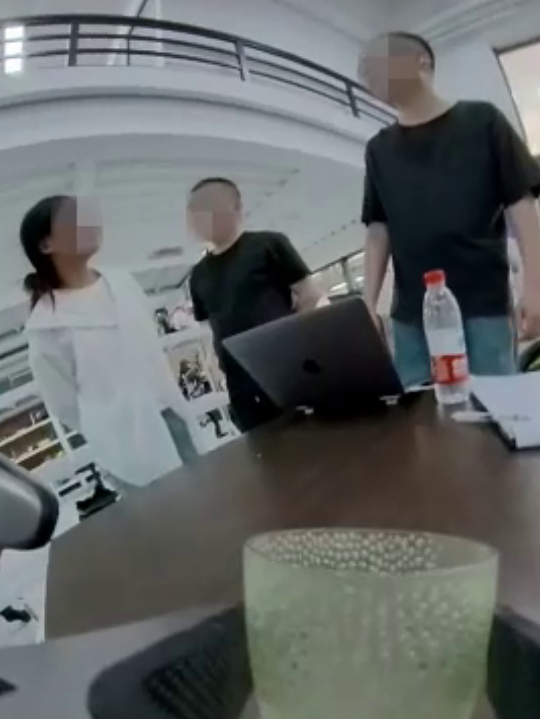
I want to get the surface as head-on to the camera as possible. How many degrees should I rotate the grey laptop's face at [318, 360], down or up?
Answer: Turn it 47 degrees up
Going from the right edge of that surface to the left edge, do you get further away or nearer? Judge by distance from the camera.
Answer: Further away
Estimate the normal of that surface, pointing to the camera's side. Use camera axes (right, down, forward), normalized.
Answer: (-0.36, 0.71, -0.60)
